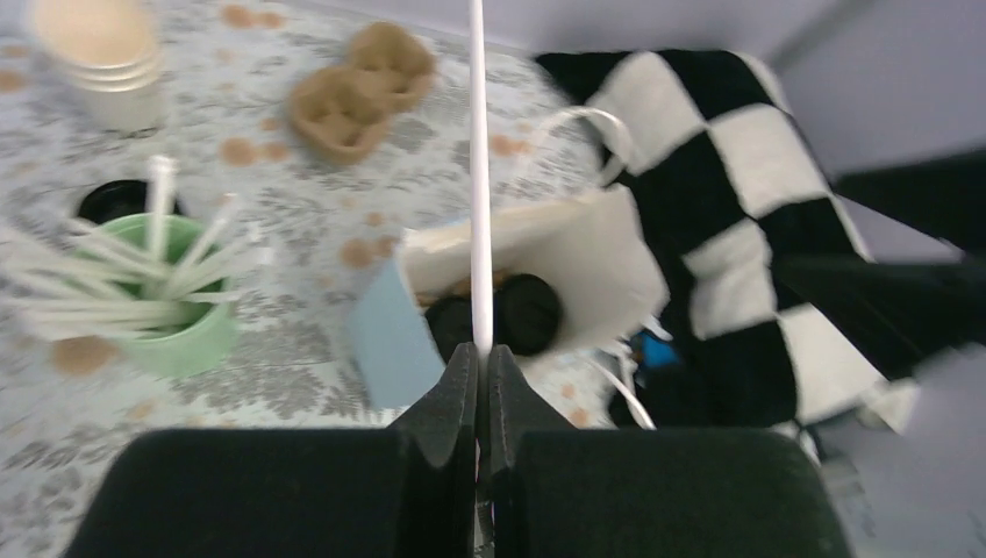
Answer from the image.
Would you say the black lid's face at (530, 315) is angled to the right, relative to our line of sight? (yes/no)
Yes
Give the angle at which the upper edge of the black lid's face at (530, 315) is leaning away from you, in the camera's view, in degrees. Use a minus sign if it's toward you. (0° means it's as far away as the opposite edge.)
5
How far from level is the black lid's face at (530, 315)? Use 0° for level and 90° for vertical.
12 deg
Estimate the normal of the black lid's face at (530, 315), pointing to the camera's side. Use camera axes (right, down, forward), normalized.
(0.47, -0.13, -0.87)
